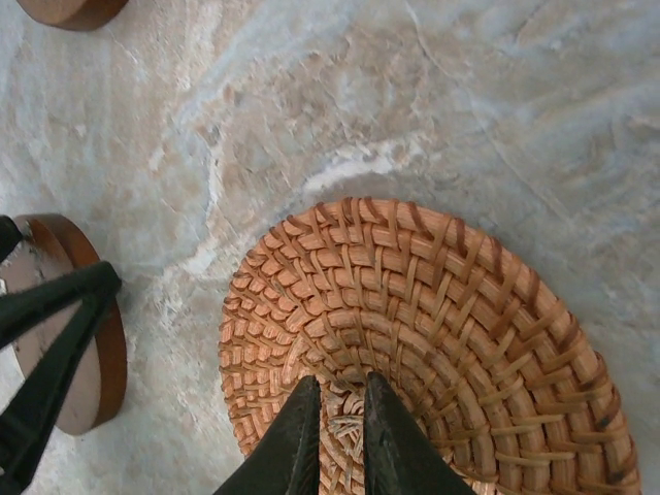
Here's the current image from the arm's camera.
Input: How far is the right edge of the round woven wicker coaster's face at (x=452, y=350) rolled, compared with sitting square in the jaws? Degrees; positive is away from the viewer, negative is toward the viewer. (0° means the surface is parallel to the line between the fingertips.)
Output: -35
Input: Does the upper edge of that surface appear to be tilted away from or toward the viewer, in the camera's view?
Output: toward
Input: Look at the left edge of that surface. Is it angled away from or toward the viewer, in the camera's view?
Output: away
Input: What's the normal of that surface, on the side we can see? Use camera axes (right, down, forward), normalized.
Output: (-0.59, 0.13, -0.80)
